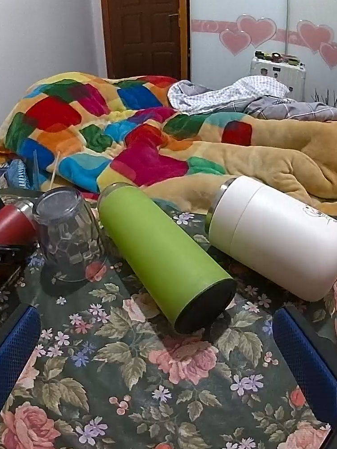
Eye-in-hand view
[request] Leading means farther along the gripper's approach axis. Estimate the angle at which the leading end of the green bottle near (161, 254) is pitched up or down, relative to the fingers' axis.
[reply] 27° up
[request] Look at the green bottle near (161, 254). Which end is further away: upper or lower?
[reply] the upper end
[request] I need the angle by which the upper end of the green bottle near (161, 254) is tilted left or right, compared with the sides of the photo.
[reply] 39° left
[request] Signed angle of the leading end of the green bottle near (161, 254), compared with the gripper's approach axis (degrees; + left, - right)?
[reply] 33
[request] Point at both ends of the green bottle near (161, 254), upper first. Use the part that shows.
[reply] (107, 187) and (215, 321)
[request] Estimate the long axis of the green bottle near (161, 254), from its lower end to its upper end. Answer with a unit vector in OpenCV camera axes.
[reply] [-0.53, -0.57, 0.63]
